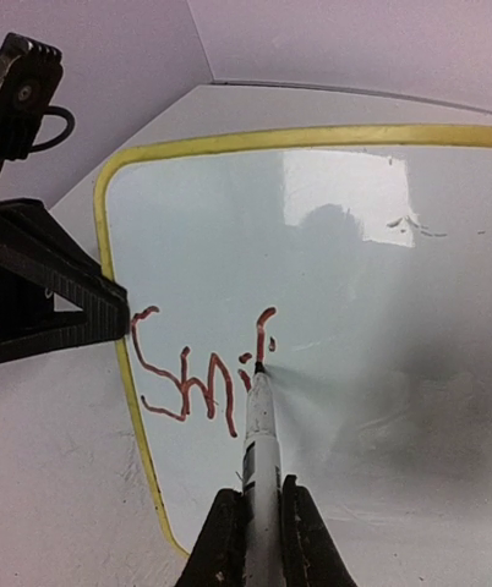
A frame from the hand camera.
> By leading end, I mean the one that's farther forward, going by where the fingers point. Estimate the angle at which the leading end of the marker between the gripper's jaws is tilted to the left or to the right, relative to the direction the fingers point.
1° to the left.
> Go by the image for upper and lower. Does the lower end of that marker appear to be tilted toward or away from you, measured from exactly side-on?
Toward me.
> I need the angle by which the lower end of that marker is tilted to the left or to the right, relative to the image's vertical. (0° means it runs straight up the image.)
1° to the right.
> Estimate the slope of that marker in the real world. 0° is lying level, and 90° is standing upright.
33°.
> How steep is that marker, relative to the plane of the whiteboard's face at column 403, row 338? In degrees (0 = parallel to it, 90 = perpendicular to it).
66°.
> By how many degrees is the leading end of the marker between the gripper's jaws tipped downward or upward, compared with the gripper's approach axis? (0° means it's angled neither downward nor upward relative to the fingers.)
10° downward.
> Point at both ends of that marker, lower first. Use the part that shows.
column 264, row 586 and column 258, row 362
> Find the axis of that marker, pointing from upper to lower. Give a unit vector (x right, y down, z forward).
x=-0.02, y=0.27, z=-0.96
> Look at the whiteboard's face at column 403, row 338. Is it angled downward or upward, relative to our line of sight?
Downward.
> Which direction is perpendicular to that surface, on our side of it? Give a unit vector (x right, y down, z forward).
x=-0.42, y=0.30, z=-0.85
